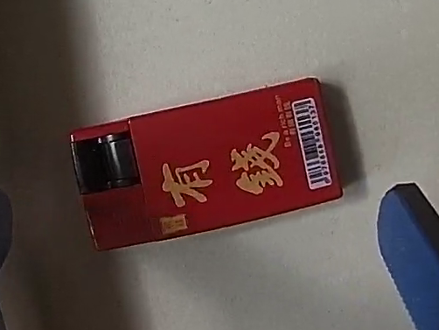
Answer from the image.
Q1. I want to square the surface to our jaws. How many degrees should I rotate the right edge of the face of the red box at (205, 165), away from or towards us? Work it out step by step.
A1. Normal (right, down, forward): [0.08, 0.09, -0.99]
Line between the fingertips: [1.00, 0.00, 0.06]
Result: turn it 1° towards us

